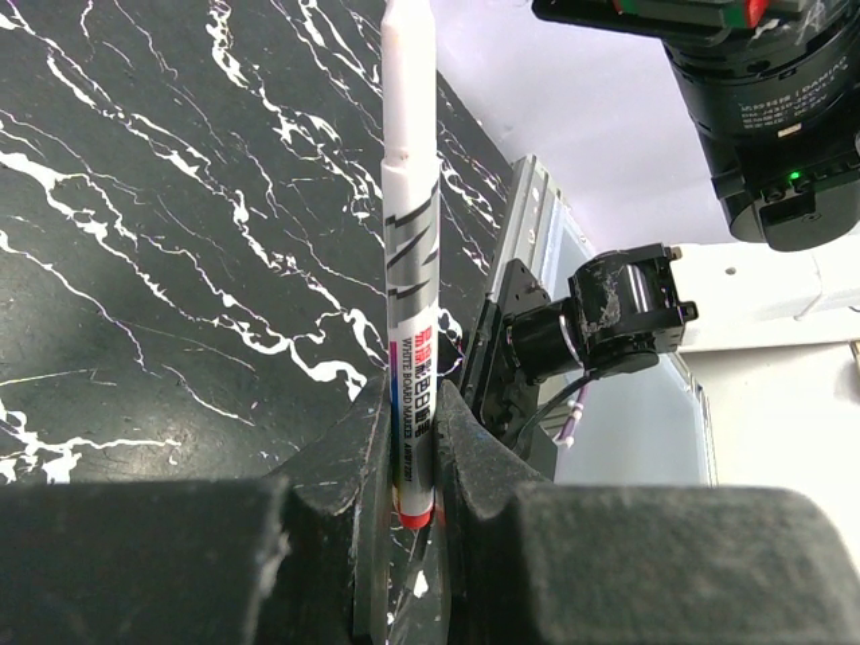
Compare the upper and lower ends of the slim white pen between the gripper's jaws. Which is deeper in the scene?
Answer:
lower
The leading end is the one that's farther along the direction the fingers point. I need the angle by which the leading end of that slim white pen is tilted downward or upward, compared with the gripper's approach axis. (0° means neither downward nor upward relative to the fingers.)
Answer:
72 deg up
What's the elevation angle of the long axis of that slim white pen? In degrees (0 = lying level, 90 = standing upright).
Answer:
36 deg
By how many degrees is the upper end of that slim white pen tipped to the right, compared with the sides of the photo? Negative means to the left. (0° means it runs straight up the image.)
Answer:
0
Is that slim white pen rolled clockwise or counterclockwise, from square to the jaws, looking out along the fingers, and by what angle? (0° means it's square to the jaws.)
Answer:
0 deg
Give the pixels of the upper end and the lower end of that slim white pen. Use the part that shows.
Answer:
(411, 0) and (414, 528)
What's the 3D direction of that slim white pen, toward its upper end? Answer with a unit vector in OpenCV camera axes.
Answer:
x=0.01, y=-0.86, z=-0.52
